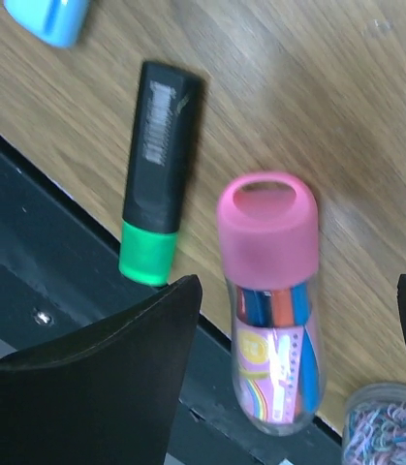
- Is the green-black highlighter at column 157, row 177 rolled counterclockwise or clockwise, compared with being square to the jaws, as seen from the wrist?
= clockwise
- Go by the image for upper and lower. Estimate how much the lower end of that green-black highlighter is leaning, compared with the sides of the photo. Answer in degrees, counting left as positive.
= 8
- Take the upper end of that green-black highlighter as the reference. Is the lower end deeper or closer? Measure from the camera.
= deeper
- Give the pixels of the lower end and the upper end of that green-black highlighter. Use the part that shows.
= column 143, row 284 and column 173, row 66
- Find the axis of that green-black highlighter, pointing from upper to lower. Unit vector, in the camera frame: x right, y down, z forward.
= (-0.17, 0.84, 0.52)
